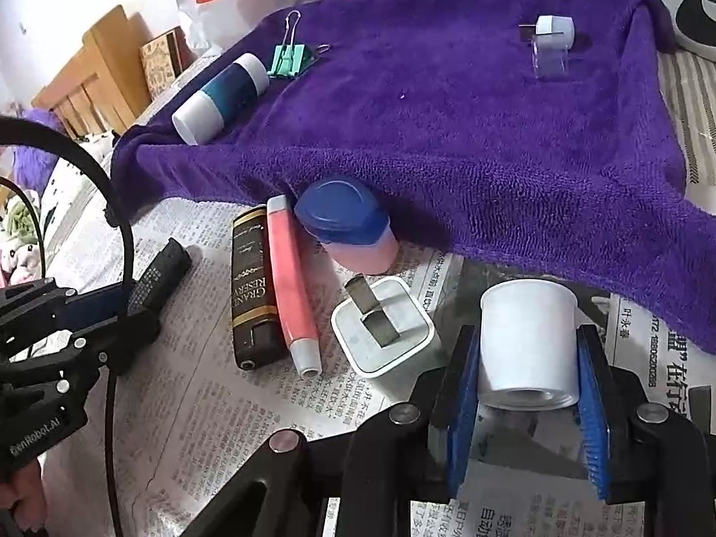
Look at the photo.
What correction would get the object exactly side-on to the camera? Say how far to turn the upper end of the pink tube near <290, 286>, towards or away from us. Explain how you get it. Ends: upper <278, 195>; lower <311, 376>
Axis, lower to upper (right, down, forward): [-0.24, -0.75, 0.61]
Result: Turn it 40° towards us
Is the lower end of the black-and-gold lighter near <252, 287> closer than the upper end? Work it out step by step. Ends: lower <261, 369>; upper <251, 205>
Axis, upper to lower (right, down, forward): [0.21, 0.76, -0.61]
Result: Yes
